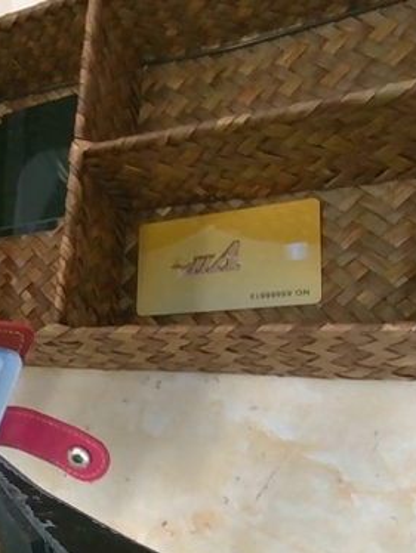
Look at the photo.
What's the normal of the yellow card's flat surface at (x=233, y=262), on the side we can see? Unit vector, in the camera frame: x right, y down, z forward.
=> x=-0.22, y=-0.31, z=-0.93
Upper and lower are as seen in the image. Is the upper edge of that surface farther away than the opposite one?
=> Yes
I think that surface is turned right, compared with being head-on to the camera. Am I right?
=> No
